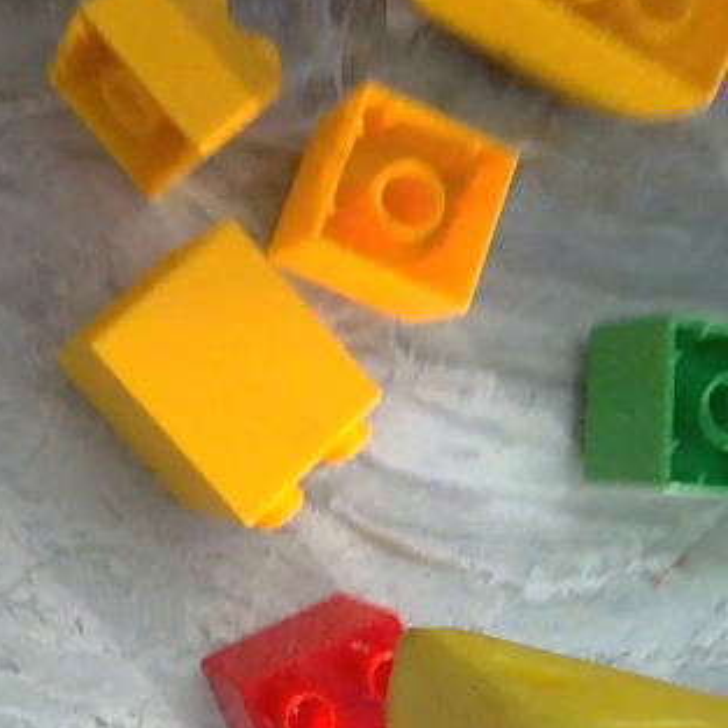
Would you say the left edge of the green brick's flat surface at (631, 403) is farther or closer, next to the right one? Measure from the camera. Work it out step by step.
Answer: Normal (right, down, forward): (-0.89, -0.13, -0.44)
Result: Farther
